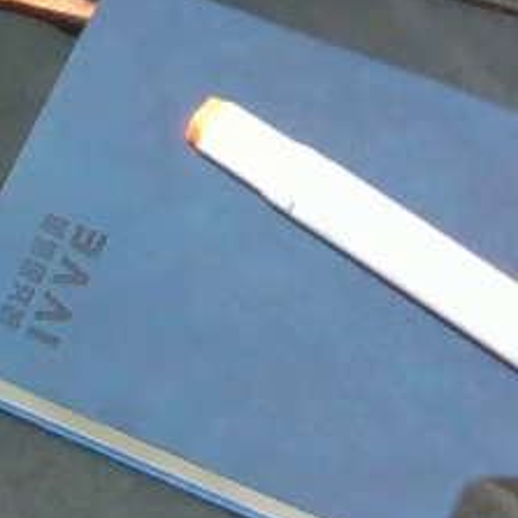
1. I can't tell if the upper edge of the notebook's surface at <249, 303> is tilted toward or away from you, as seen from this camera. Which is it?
Away
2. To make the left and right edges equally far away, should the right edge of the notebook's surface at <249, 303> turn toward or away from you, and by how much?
Turn it toward me by 19°
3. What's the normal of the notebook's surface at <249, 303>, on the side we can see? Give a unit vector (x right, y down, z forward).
(0.28, -0.52, -0.81)
